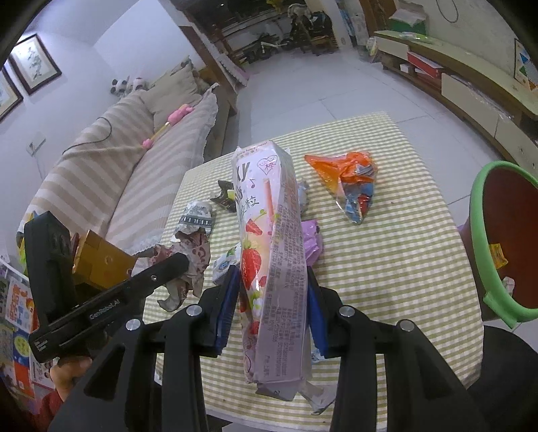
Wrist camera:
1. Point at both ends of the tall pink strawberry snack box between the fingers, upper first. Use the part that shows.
261,141 and 280,385
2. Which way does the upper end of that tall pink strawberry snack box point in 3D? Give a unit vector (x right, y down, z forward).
[-0.07, -0.87, 0.49]
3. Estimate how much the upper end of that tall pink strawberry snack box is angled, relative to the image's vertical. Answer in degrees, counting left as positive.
4
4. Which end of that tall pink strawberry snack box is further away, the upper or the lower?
Upper.
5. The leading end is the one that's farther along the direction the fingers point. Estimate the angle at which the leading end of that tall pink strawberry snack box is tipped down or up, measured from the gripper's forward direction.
47 degrees up.
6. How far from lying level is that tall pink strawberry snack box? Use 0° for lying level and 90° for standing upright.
7 degrees.
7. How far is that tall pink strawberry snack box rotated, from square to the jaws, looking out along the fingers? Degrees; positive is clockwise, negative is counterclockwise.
-6
